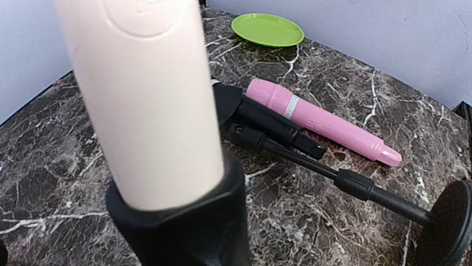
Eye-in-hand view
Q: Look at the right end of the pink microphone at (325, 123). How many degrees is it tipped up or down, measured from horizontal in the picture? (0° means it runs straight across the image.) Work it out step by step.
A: Ends: right (399, 164); left (248, 86)
Result: 27 degrees down
